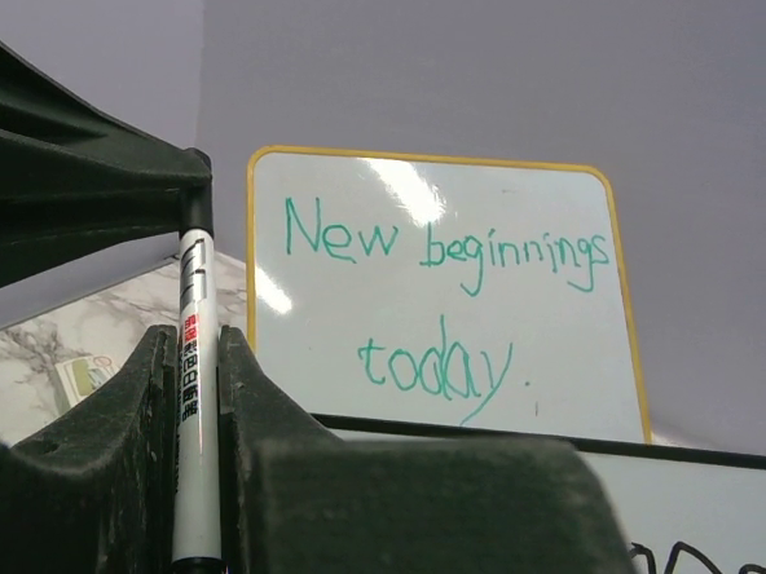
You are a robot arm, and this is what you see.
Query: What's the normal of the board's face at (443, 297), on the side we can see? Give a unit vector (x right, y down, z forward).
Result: (0.40, -0.17, -0.90)
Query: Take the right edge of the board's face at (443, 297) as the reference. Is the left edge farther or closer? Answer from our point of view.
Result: closer
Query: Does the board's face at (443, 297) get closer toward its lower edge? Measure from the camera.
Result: yes
